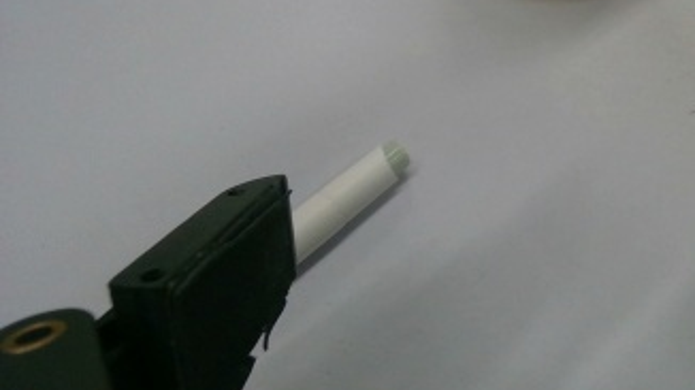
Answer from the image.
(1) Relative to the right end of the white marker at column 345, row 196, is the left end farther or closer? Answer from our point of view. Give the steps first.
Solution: Ends: left column 284, row 247; right column 403, row 149
Axis, right to left (right, down, forward): (-0.75, 0.63, -0.22)
Result: Closer
